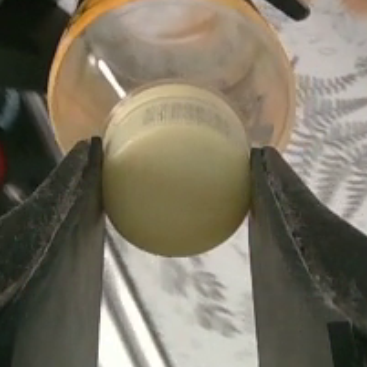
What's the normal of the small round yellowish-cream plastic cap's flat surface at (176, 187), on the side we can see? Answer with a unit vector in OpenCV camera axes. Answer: [0.06, 0.36, -0.93]
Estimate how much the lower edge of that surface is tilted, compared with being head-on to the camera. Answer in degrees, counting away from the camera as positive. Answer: 22
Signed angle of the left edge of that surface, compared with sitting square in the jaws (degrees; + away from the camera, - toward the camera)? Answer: -4
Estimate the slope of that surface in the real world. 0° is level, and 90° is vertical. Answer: 47°
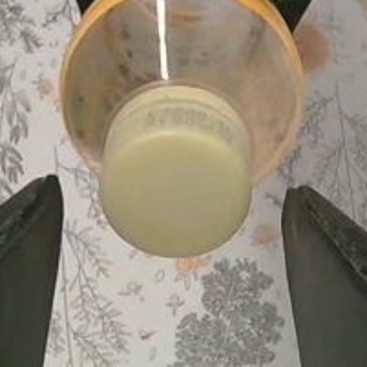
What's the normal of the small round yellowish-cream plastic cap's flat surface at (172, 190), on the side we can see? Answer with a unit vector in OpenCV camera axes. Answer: [0.02, 0.48, -0.88]
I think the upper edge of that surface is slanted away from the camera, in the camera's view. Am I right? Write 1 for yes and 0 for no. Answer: 0
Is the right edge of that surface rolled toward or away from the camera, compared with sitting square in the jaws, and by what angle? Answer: 1° away
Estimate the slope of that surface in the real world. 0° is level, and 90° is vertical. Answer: 46°
